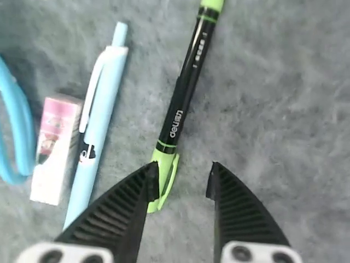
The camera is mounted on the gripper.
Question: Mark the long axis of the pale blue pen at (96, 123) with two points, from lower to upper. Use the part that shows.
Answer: (73, 229) and (118, 21)

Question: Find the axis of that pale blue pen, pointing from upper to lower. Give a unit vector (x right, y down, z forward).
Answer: (-0.28, 0.93, 0.24)

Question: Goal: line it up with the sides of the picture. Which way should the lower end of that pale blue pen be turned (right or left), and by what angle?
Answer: Turn it 12° right.

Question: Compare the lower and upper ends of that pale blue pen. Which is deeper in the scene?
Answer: The lower end.

